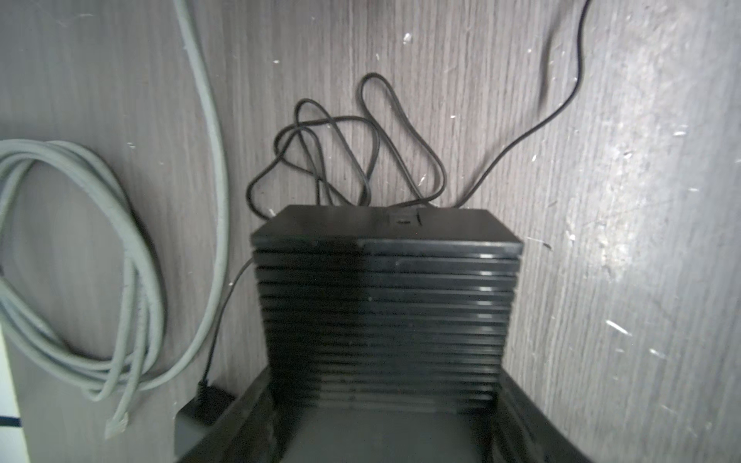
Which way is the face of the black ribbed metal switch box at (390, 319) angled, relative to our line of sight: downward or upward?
downward
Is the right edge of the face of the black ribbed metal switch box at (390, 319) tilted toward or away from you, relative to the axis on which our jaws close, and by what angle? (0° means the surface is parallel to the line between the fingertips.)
3 degrees toward me
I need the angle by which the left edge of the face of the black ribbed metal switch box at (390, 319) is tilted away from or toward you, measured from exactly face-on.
0 degrees
